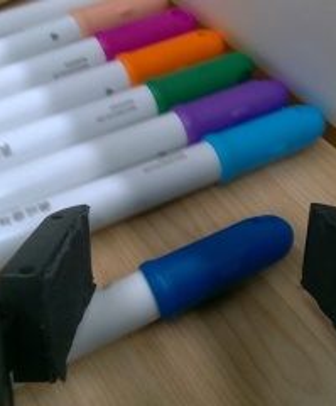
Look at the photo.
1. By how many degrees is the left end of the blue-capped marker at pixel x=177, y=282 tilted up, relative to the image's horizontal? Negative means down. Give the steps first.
Ends: left x=59, y=337; right x=291, y=228
Result: -25
